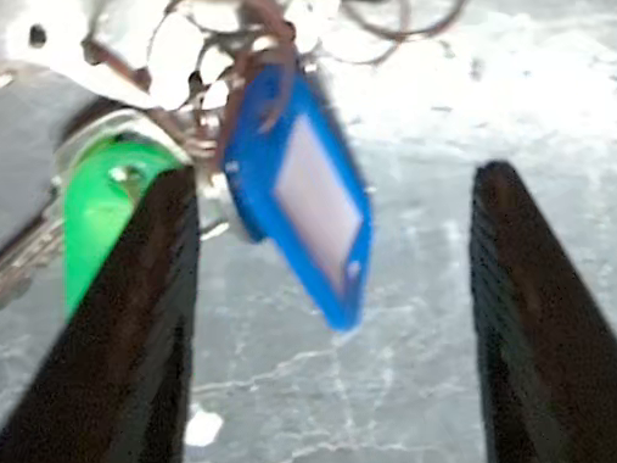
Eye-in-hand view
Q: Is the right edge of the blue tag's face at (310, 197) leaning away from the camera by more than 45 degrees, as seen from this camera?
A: yes
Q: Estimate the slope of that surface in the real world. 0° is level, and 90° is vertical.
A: 67 degrees
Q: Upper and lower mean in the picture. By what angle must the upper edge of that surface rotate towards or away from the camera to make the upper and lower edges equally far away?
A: turn it 1 degree towards the camera
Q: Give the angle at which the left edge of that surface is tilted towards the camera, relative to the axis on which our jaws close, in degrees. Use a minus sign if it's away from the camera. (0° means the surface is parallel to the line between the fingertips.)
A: 64
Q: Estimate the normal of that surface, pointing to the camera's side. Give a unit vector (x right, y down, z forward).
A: (0.89, 0.01, -0.46)
